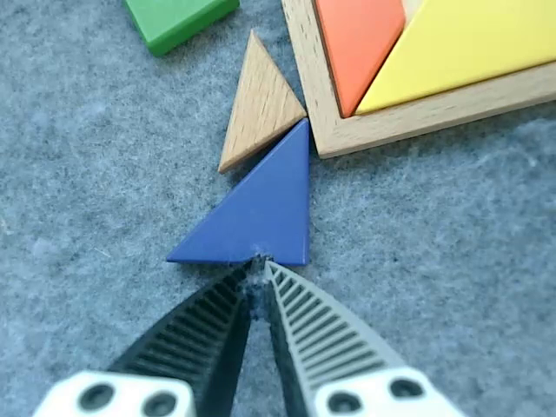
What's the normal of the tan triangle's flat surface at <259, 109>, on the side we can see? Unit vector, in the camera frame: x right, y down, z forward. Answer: [-0.15, -0.06, -0.99]
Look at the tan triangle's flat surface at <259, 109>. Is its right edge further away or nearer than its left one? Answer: nearer
